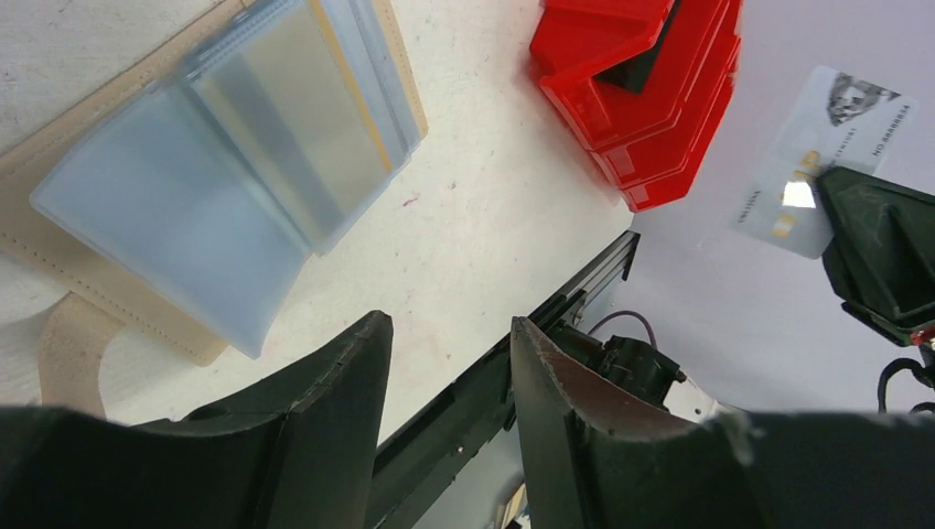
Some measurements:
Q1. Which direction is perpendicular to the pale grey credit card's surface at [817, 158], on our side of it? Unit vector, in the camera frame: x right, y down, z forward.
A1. (-0.13, 0.31, -0.94)

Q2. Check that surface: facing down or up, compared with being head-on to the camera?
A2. Down.

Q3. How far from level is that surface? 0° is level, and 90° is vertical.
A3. 63 degrees.

